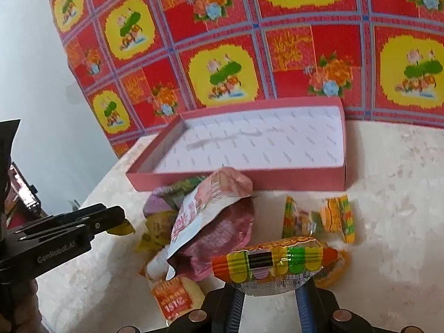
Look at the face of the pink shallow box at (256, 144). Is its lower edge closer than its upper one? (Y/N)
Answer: Y
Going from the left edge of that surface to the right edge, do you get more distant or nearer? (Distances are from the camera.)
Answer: Nearer
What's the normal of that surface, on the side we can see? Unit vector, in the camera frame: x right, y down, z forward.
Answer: [-0.32, -0.77, -0.56]
